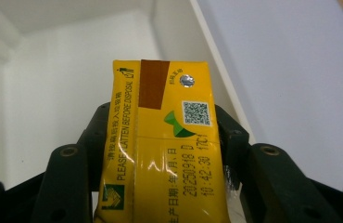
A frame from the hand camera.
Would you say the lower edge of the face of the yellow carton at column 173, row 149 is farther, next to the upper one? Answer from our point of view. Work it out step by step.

Normal (right, down, forward): x=0.13, y=-0.39, z=-0.91
Result: No

